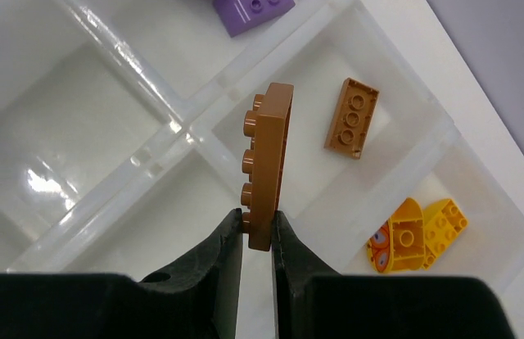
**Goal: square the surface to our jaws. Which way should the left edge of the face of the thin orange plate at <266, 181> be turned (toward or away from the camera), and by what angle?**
Turn it toward the camera by 6 deg

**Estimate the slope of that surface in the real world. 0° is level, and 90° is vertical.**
37 deg

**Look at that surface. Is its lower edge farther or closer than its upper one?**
Farther

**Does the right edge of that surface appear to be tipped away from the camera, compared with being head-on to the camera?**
Nope

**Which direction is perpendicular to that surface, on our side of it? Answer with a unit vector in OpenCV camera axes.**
[-0.13, 0.55, -0.82]

